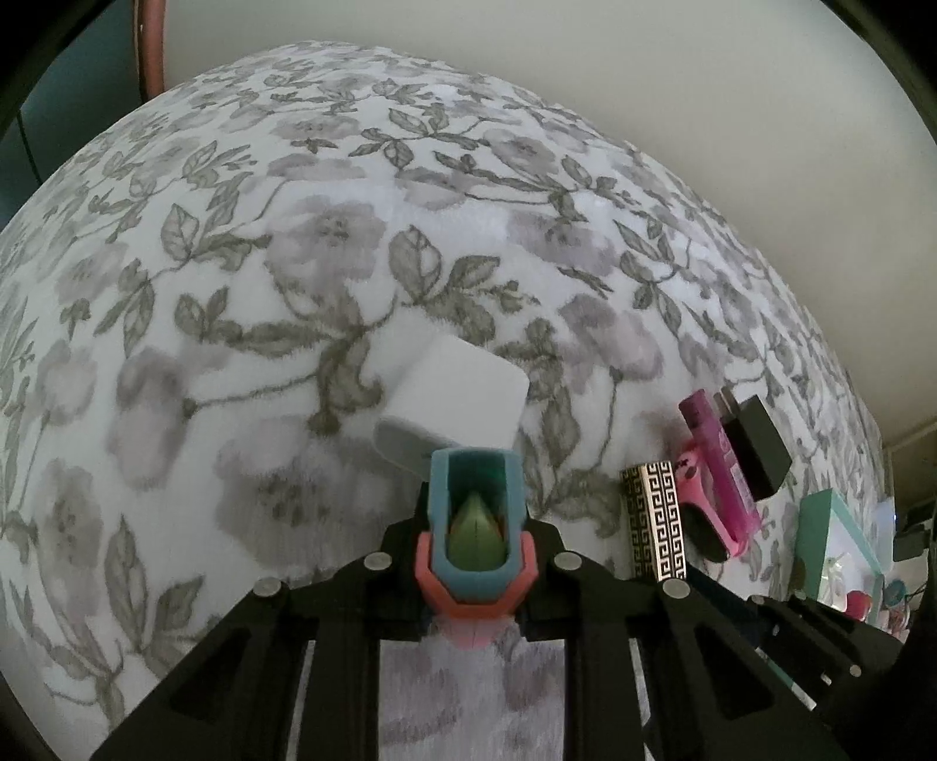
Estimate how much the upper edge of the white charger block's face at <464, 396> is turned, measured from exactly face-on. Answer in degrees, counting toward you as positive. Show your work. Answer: Normal (right, down, forward): (0.27, -0.57, -0.78)
Result: -34
